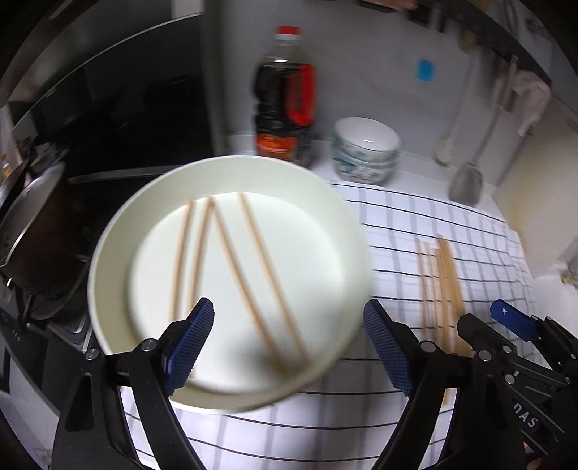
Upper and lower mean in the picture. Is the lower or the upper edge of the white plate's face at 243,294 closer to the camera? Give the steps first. Normal (right, down, forward): [0.06, -0.62, -0.78]
Result: Lower.
